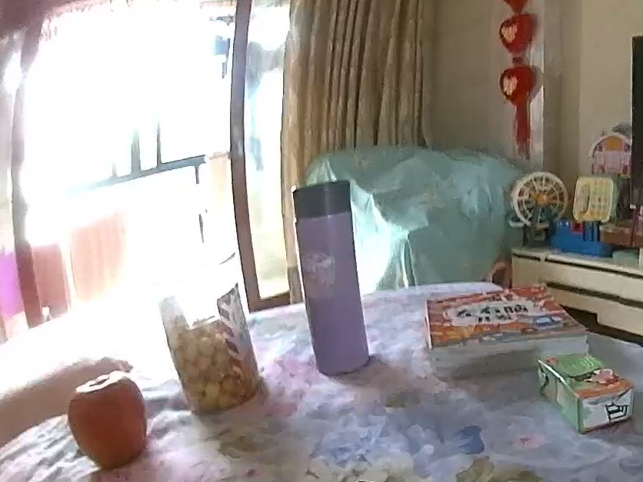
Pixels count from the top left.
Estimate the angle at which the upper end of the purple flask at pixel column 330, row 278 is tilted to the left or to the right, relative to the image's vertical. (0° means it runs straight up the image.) To the left by 8°.
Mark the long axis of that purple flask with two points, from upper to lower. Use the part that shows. column 320, row 182 and column 347, row 374
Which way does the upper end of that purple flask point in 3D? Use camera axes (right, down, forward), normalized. x=-0.14, y=-0.99, z=-0.06
